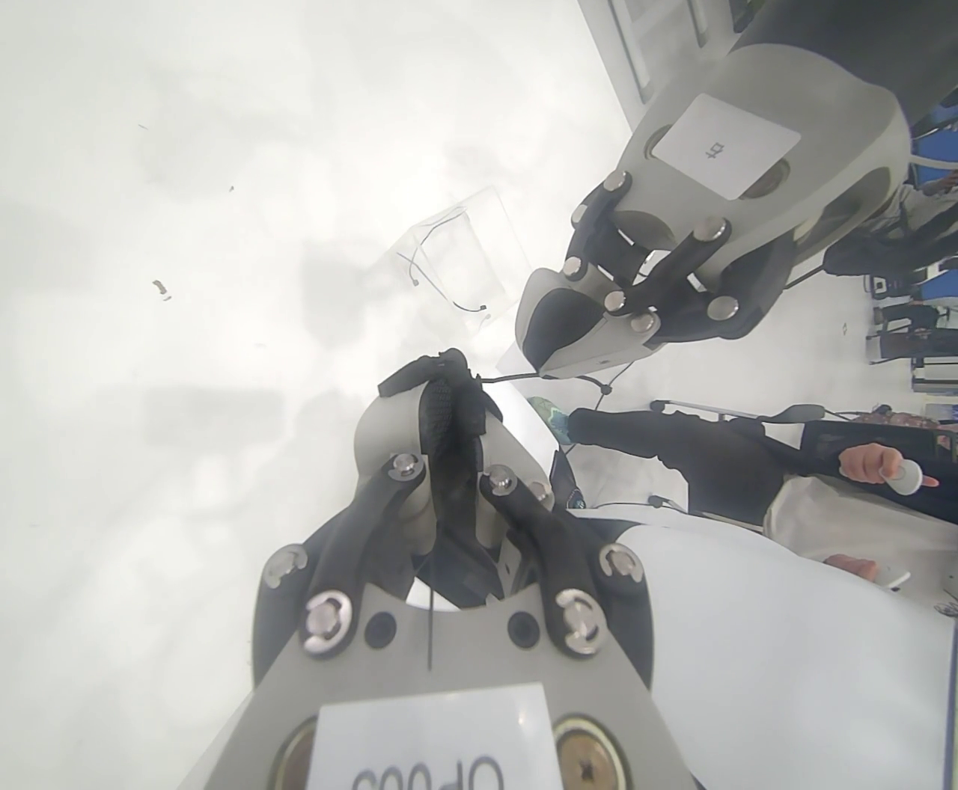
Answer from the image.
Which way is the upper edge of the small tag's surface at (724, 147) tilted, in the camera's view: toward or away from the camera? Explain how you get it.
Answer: Normal (right, down, forward): (-0.68, -0.16, -0.71)
Result: Away from the camera.
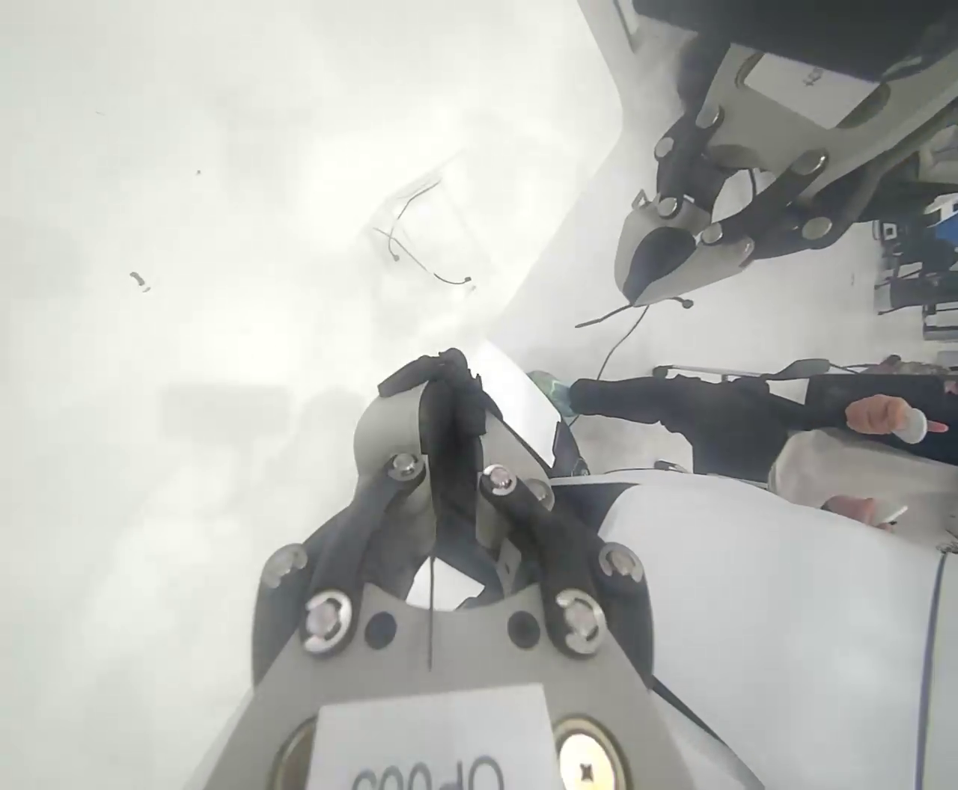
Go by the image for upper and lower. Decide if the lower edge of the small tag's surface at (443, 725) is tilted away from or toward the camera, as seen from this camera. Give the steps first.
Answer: Normal (right, down, forward): (0.03, -0.87, -0.49)
Result: Toward the camera.
